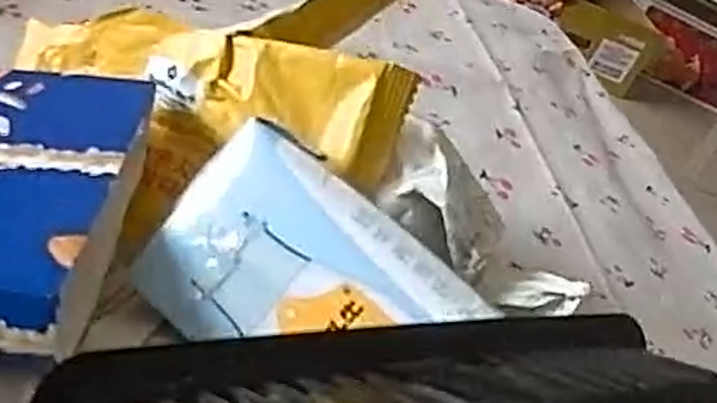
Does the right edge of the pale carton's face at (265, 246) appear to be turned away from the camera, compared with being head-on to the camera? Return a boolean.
false
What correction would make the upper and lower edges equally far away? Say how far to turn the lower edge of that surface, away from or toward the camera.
turn it 1° away from the camera
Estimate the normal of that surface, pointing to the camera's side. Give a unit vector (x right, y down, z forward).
x=-0.17, y=-0.07, z=-0.98
